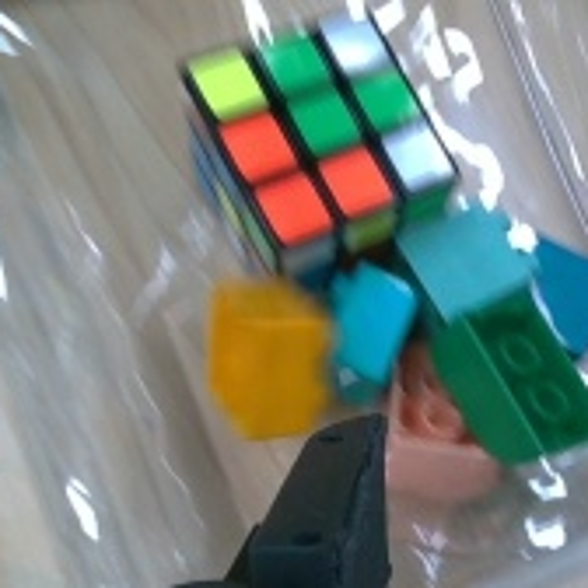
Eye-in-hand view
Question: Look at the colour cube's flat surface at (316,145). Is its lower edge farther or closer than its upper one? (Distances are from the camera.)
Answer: closer

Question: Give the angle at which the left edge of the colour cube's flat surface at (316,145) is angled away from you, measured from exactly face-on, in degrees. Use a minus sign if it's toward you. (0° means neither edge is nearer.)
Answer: -5

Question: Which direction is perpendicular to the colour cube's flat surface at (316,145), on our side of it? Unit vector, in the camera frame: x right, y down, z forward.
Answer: x=0.03, y=-0.33, z=-0.94

